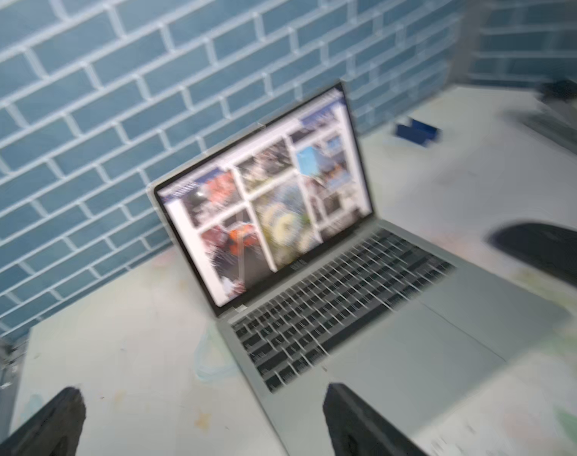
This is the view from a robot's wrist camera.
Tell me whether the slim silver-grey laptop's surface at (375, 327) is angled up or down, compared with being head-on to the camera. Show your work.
Normal (right, down, forward): (-0.12, -0.74, -0.67)
Result: Up.
